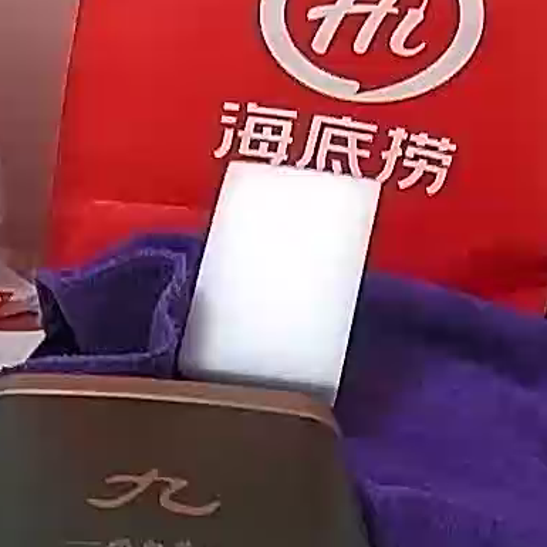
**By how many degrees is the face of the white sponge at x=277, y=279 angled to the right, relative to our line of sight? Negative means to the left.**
1

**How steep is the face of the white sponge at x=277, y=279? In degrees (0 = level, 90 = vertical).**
53 degrees.

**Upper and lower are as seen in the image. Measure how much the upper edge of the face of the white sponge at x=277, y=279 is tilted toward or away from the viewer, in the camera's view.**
Away from the viewer by 20 degrees.

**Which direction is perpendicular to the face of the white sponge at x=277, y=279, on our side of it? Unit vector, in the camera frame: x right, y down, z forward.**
[0.01, -0.36, -0.93]

